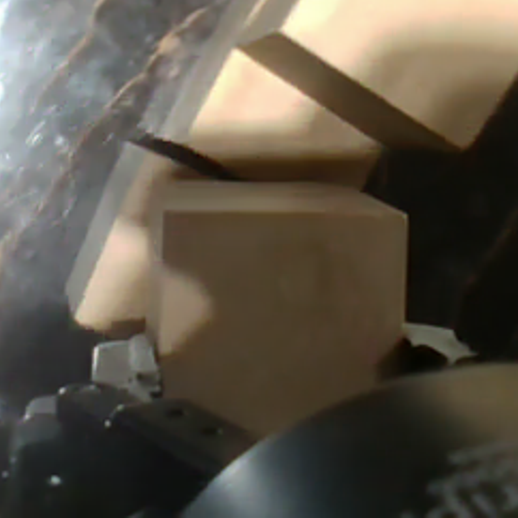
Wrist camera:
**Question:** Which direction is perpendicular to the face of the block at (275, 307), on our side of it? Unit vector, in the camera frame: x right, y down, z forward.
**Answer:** [0.12, 0.15, -0.98]

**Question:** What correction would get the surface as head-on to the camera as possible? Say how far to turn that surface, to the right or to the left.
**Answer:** Turn it 8° left

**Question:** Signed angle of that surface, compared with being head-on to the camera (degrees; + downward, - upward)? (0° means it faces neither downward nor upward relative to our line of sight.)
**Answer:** 12

